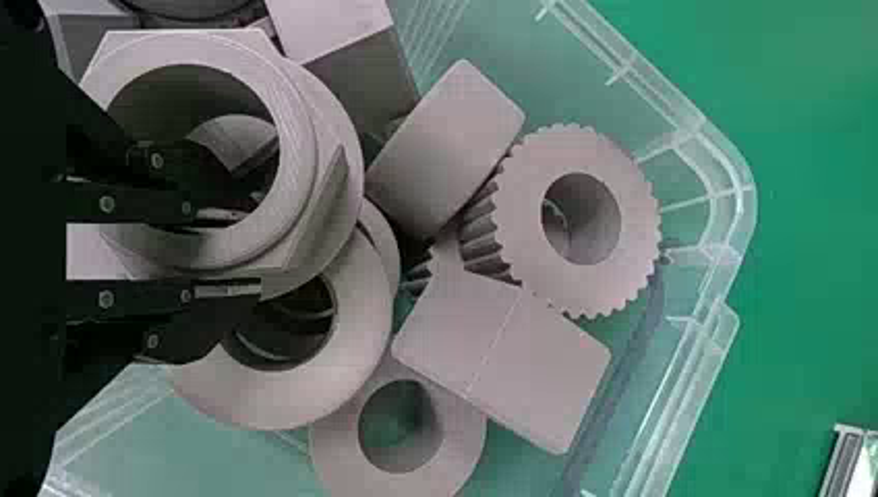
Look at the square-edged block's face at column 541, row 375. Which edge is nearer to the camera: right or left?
Left
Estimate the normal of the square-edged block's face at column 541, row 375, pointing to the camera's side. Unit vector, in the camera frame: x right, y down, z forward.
x=0.33, y=-0.16, z=-0.93
